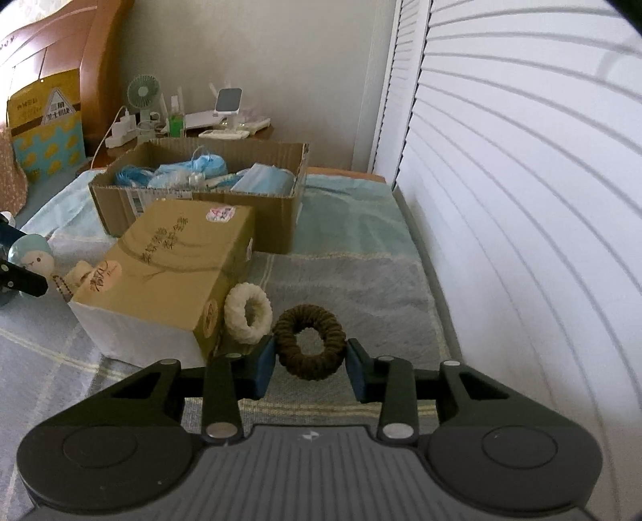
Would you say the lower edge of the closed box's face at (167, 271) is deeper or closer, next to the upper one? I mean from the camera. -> closer
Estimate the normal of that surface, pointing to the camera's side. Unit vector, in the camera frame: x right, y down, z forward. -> (0.14, -0.76, -0.64)
